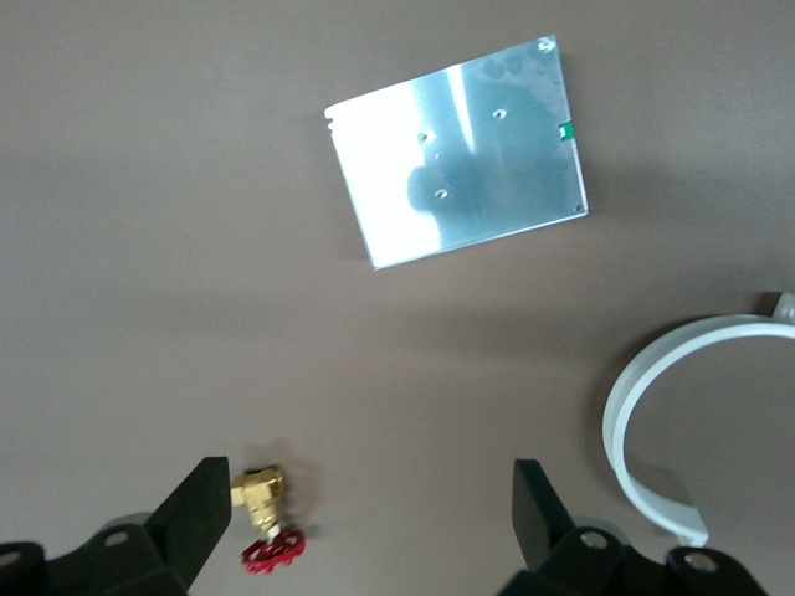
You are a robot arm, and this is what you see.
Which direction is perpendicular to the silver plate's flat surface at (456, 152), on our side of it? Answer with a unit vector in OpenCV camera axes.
[-0.11, 0.30, -0.95]
